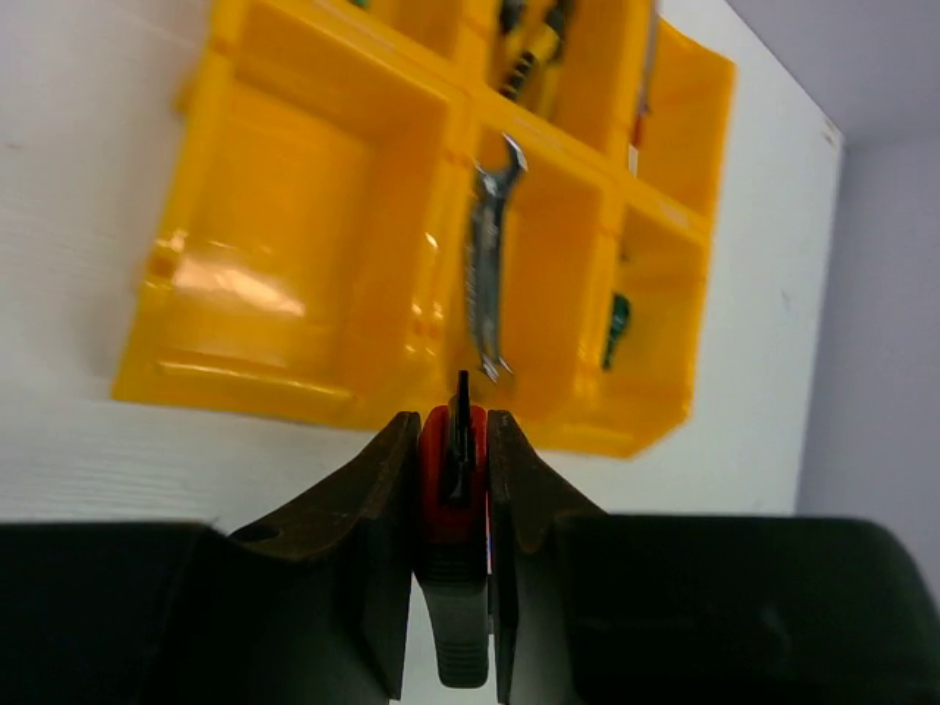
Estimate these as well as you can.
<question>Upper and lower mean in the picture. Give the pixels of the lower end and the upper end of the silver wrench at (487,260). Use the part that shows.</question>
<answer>(478,379) and (497,133)</answer>
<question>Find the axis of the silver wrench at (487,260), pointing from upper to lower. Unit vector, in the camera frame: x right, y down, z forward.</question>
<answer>[-0.05, 0.84, 0.55]</answer>
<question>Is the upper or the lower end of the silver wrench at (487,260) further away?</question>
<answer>lower</answer>
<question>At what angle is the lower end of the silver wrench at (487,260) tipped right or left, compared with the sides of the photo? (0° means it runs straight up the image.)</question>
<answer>left by 4 deg</answer>
